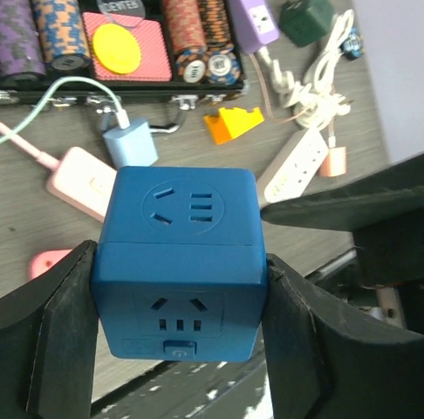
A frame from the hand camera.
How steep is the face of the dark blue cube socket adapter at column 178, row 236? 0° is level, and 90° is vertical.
50 degrees
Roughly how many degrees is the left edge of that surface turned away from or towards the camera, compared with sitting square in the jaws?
0 degrees
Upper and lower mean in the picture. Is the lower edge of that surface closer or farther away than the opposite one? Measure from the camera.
closer
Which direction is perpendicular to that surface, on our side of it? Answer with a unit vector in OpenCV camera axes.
[0.04, -0.70, -0.72]
